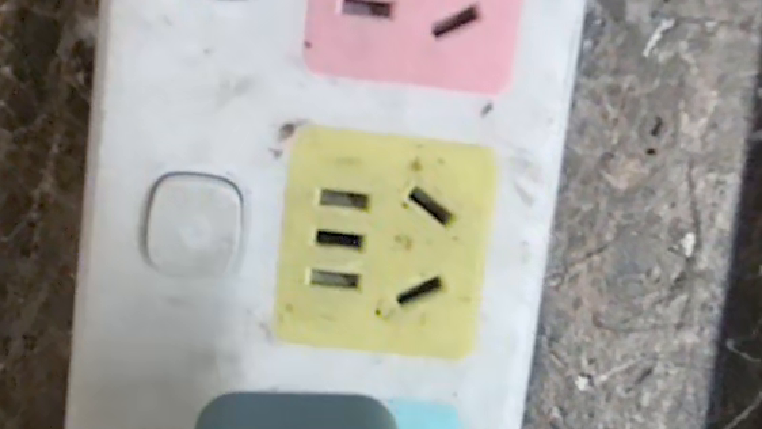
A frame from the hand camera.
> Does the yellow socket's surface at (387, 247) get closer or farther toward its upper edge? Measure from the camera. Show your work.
Normal (right, down, forward): x=0.14, y=0.21, z=-0.97
Result: closer
